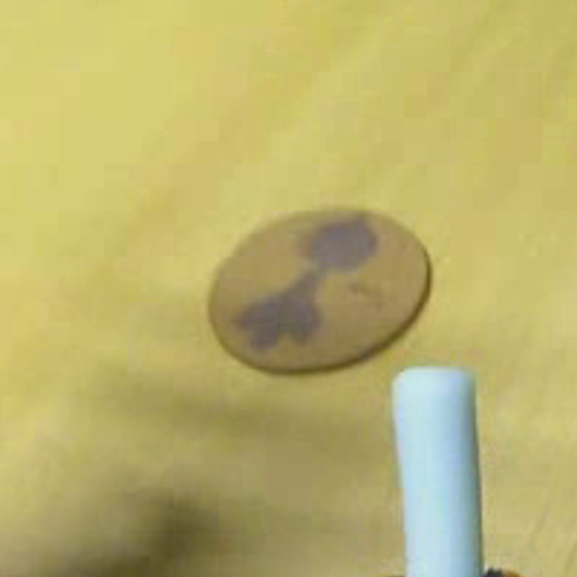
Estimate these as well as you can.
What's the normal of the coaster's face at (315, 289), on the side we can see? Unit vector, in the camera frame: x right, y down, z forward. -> (-0.26, -0.68, -0.69)
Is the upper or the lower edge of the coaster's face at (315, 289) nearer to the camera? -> The lower edge.
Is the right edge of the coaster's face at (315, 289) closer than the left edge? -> Yes.
